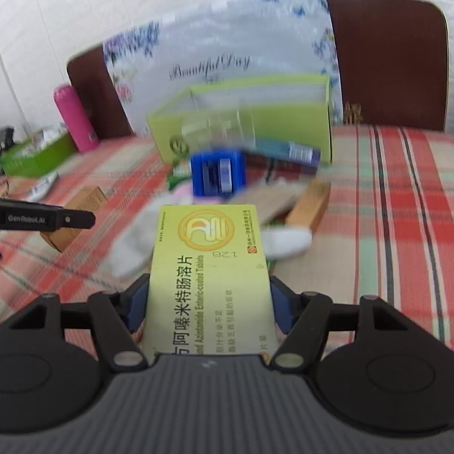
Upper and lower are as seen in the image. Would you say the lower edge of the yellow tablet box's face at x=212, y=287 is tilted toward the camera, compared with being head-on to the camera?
Yes.
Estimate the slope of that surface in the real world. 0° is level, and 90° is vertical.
14°.
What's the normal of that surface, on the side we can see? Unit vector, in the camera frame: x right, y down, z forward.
[0.02, -0.65, -0.76]
